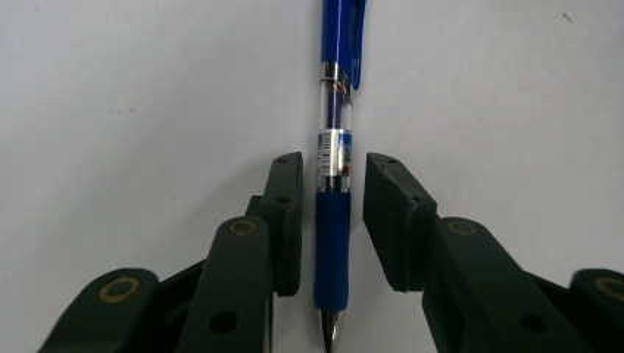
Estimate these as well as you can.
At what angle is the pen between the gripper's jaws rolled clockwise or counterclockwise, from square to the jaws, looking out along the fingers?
2° CW.
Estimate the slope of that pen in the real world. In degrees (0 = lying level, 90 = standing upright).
2°.
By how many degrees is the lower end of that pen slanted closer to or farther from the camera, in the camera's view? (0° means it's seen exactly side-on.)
0°.
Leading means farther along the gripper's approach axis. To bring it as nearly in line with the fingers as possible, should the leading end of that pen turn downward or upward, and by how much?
Turn it 73° down.
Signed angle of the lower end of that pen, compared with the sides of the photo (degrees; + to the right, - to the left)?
-2
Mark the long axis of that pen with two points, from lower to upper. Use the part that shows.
(327, 352) and (341, 0)
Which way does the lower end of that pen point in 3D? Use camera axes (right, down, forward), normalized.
x=-0.04, y=1.00, z=0.01
